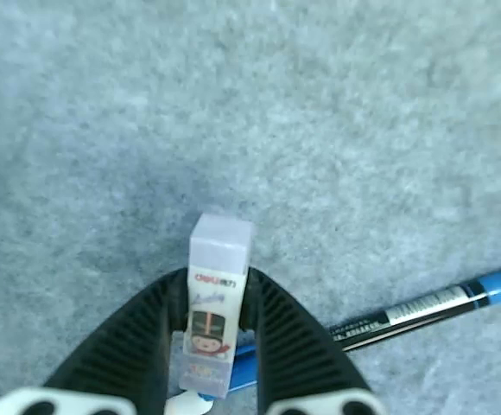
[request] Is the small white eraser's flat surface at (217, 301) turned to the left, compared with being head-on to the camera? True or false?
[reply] True
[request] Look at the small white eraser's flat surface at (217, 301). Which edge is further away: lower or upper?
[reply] The lower edge
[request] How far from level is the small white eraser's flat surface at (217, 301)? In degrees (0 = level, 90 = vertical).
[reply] 9 degrees
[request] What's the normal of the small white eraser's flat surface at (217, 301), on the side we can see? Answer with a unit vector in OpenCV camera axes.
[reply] [-0.14, 0.40, -0.90]
